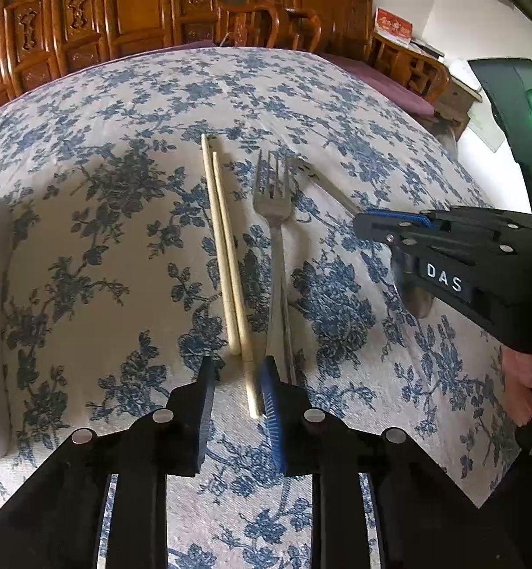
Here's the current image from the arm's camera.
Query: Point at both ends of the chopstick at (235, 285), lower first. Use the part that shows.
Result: (257, 419) and (214, 151)
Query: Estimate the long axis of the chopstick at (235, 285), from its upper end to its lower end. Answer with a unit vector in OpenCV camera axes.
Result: x=0.19, y=0.89, z=-0.42
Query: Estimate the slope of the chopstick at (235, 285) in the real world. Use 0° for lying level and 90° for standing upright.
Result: 1 deg.
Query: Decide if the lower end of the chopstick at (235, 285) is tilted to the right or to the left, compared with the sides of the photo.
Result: Right.
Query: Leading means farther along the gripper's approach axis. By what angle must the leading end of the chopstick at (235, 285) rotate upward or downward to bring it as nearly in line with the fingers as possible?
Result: Turn it 51 deg down.
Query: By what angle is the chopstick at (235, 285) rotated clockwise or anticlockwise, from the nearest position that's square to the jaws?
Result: 11 deg anticlockwise.
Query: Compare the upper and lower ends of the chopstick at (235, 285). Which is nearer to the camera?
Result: Lower.
